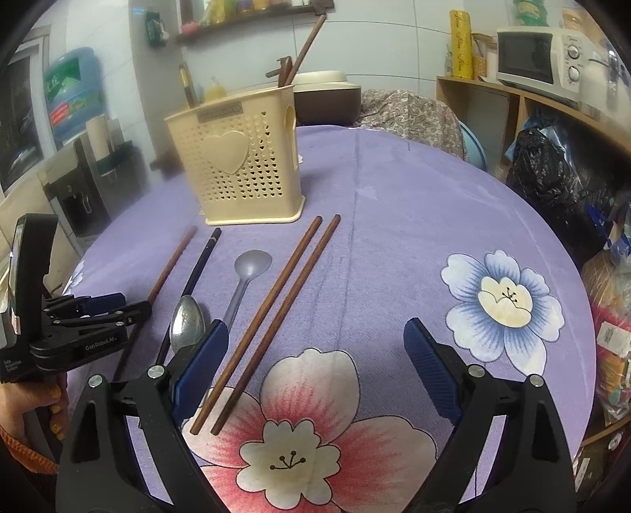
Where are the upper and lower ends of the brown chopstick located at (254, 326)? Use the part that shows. (320, 216) and (192, 434)
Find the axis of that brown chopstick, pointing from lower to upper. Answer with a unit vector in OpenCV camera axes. [0.36, -0.67, 0.65]
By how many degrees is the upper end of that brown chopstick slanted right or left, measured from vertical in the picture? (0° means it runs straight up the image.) 30 deg right
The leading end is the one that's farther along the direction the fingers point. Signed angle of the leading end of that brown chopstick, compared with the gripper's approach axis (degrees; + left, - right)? -24
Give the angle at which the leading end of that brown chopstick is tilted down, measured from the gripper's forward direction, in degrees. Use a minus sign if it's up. -31
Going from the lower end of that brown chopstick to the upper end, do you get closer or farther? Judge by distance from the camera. farther
